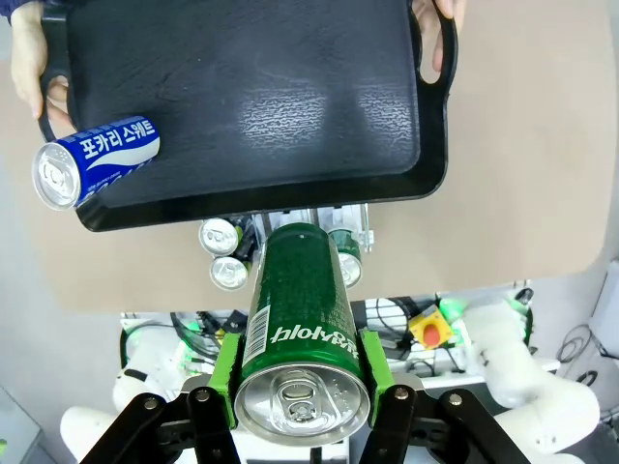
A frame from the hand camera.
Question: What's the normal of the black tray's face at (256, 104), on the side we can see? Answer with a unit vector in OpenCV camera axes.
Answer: (-0.07, 0.42, -0.90)

